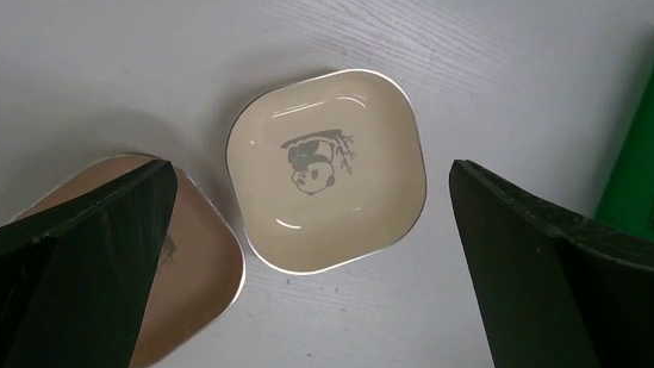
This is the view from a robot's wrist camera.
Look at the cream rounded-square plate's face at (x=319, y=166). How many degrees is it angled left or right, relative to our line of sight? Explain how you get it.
Normal (right, down, forward): [0.24, 0.29, -0.93]
Result: right by 14°
